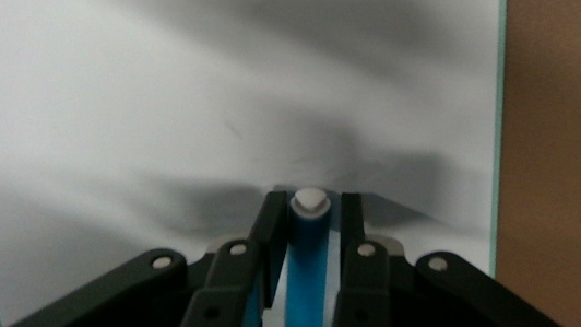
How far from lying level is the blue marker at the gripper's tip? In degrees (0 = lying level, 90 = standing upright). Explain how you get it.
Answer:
Ends: lower <302, 326>; upper <313, 188>
Axis, upper to lower (right, down, forward): (-0.05, 0.91, 0.42)
Up: (-0.13, 0.47, -0.87)
Result: 4°
